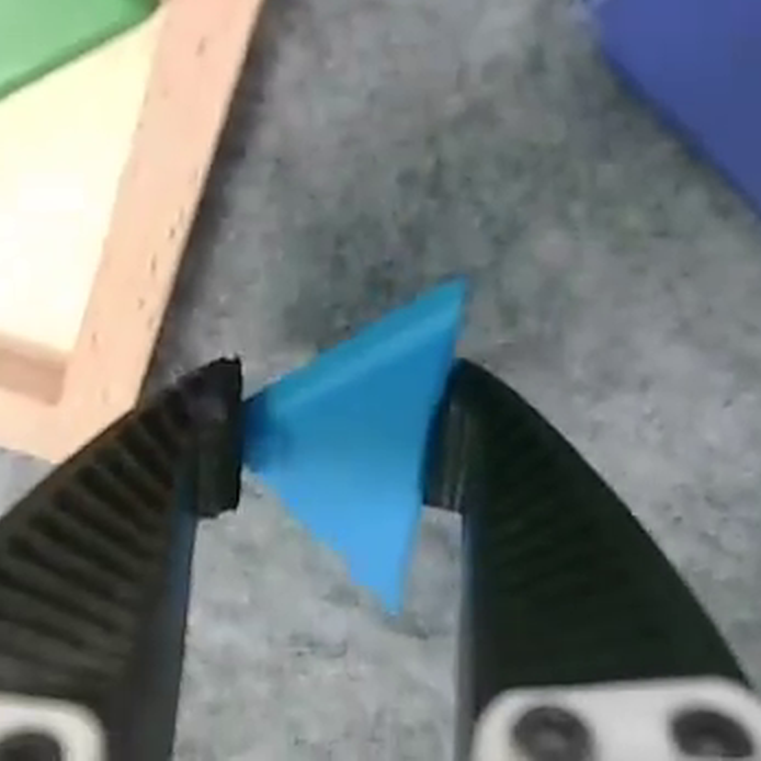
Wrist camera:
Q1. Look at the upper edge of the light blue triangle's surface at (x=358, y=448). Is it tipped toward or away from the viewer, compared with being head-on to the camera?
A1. Toward the viewer

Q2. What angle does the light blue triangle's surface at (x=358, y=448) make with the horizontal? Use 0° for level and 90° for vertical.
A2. 4°

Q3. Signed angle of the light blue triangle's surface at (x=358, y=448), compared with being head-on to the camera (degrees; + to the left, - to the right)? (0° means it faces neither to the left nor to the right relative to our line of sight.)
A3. 5

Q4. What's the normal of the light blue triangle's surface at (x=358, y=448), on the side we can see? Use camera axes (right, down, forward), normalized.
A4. x=-0.05, y=0.46, z=-0.88

